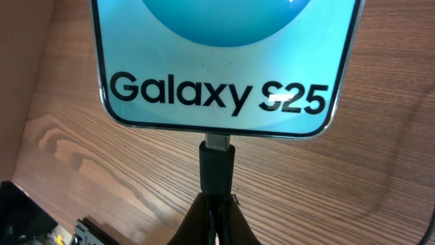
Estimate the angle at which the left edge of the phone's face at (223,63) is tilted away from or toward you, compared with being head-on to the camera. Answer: 2 degrees away from me
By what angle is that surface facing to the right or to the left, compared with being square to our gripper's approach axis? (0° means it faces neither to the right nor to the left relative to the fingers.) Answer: 4 degrees to the left
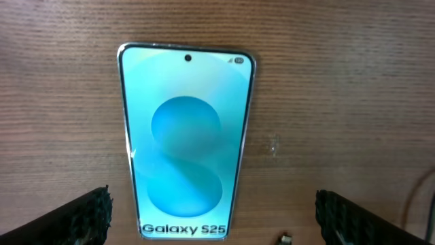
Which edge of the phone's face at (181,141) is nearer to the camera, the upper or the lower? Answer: the upper edge
